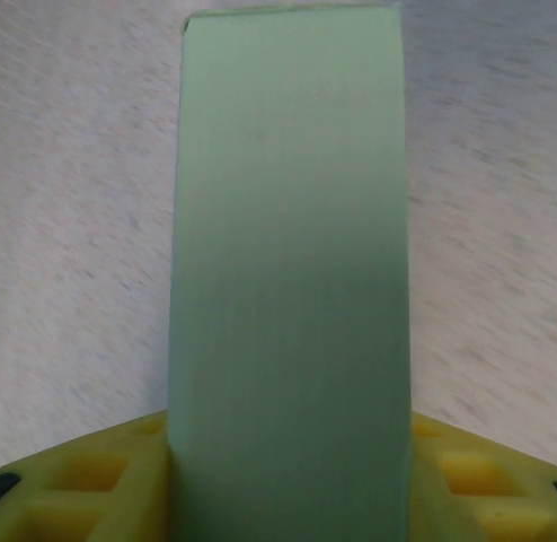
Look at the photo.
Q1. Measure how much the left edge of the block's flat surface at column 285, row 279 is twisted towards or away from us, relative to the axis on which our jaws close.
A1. 7 degrees away

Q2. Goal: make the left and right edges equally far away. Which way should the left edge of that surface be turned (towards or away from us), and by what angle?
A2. turn it 7 degrees towards us

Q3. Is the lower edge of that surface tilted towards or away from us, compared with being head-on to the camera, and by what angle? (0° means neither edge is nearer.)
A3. 6 degrees towards

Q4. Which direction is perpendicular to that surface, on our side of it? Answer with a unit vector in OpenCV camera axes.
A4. (-0.14, -0.12, -0.98)

